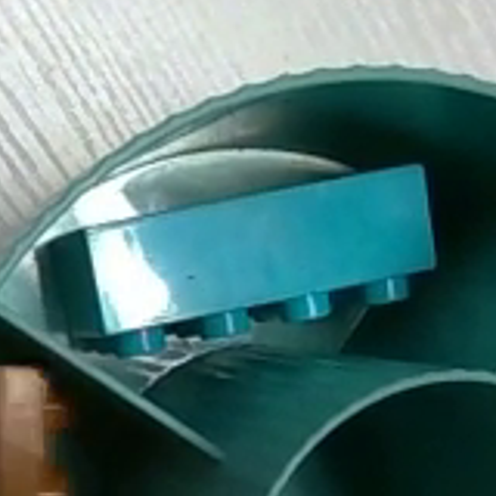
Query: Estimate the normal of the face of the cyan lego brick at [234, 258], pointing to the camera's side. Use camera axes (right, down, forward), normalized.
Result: [0.32, -0.01, -0.95]
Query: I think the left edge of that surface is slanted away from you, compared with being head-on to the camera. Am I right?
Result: no
